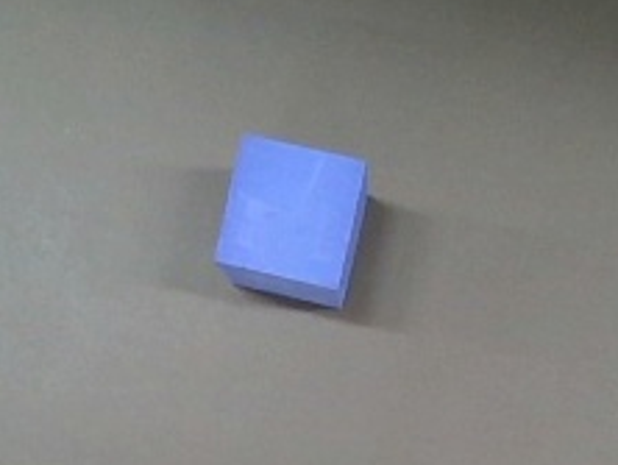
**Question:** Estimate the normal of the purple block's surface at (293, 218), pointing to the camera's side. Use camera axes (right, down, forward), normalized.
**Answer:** [-0.04, -0.13, -0.99]

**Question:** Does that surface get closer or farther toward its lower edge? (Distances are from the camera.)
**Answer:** closer

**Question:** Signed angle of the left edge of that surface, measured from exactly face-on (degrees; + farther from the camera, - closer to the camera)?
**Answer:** 3

